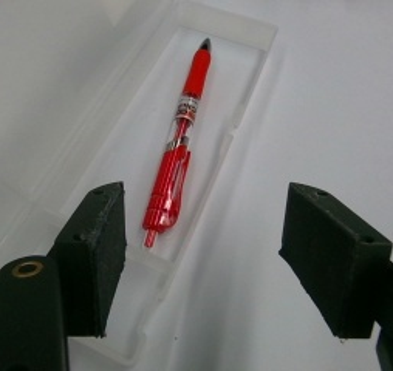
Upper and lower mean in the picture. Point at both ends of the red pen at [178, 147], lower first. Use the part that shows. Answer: [154, 248] and [205, 38]
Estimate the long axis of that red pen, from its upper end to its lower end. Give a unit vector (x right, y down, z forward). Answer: [-0.18, 0.88, -0.44]
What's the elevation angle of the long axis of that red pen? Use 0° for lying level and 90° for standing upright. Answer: 1°
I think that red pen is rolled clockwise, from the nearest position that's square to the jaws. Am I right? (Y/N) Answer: Y
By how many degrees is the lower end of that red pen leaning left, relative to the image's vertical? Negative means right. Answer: 14
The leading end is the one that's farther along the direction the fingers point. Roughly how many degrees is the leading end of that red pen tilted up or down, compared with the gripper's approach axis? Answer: up by 46°
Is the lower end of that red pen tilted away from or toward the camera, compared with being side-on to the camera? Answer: toward the camera
